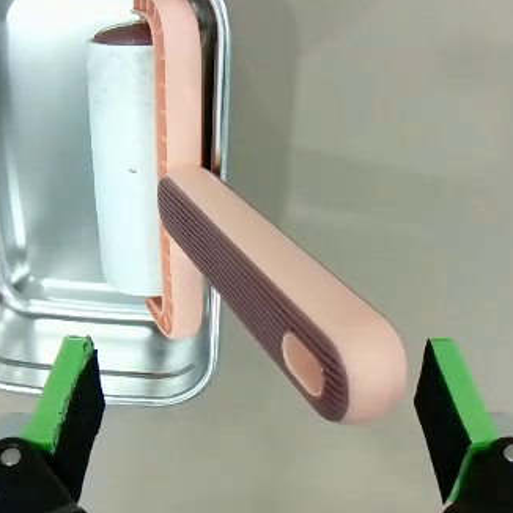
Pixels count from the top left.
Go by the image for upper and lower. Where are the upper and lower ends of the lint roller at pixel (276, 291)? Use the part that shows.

(168, 171) and (387, 410)

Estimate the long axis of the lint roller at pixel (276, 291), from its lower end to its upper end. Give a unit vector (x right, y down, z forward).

[-0.45, -0.48, 0.75]

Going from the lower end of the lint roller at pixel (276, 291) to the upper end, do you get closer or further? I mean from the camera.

further

